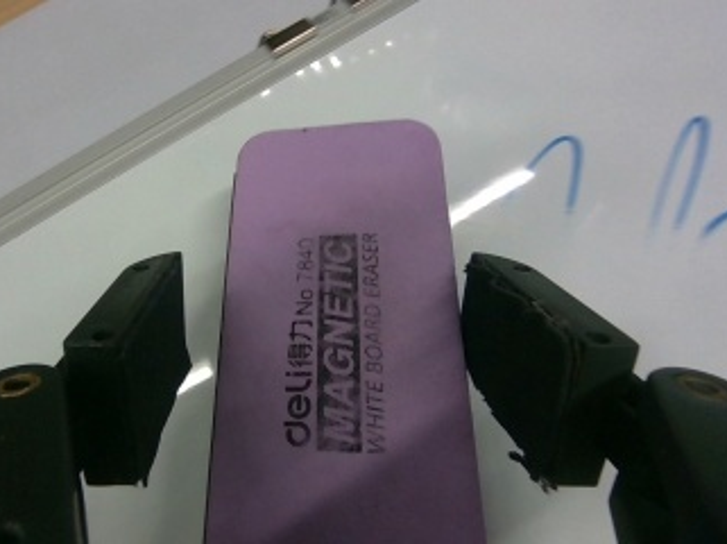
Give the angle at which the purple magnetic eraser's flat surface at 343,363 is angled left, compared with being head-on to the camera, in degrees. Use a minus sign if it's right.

-2

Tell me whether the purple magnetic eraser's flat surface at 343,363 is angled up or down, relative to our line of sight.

Up

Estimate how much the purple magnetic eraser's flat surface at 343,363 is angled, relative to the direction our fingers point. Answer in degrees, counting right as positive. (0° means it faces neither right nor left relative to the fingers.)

-6

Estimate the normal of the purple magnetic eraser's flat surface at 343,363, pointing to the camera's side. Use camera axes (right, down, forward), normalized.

[0.08, -0.38, -0.92]

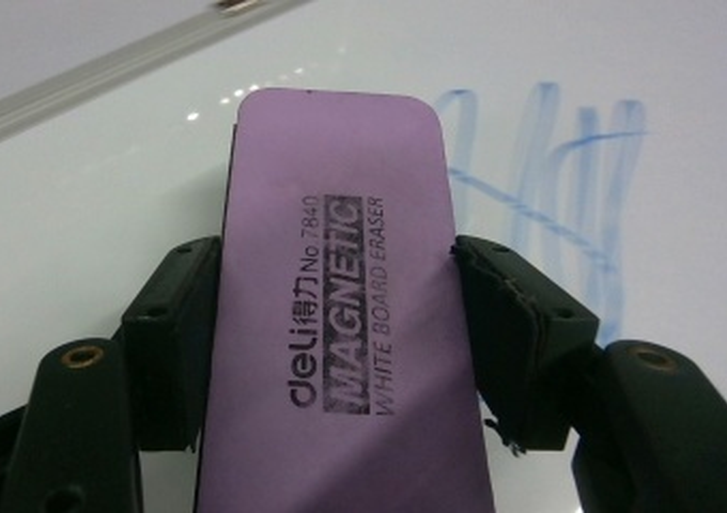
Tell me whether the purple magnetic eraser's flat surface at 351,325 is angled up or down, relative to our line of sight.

Up

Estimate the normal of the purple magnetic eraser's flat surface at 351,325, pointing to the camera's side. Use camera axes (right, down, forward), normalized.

[0.18, -0.40, -0.90]

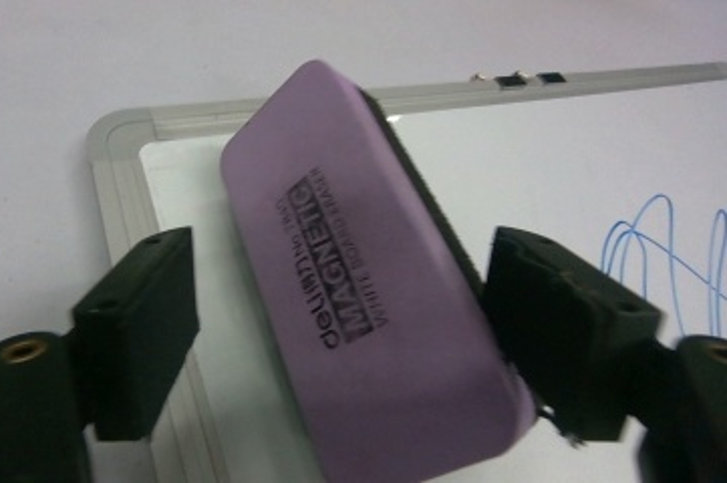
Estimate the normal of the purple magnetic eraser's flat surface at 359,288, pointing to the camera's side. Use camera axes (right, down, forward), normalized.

[-0.41, -0.11, -0.90]

